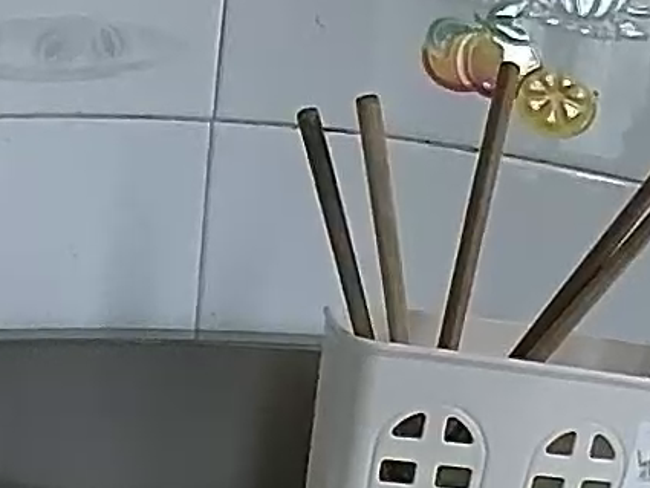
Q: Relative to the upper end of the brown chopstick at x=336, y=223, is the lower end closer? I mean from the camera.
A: No.
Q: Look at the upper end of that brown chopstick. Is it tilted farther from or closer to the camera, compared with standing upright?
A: Closer to the camera.
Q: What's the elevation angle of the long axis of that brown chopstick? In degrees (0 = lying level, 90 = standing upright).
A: 61°.
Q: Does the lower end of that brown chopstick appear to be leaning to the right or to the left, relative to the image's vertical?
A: To the right.
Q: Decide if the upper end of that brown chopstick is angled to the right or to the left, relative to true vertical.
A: To the left.
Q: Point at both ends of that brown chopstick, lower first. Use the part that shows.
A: x=364, y=340 and x=306, y=107
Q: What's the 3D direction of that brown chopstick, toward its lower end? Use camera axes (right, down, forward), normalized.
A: (0.21, 0.86, 0.47)
